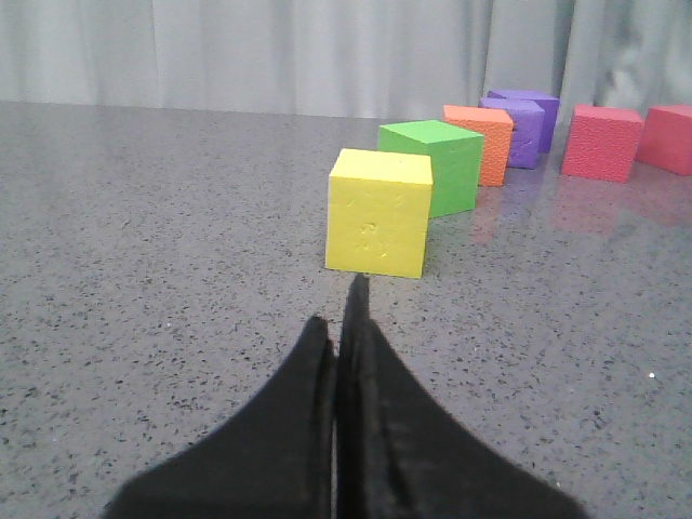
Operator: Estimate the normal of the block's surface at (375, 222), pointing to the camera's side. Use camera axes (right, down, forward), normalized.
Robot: [-0.12, 0.46, -0.88]
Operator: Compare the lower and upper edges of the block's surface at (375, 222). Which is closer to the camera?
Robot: The upper edge
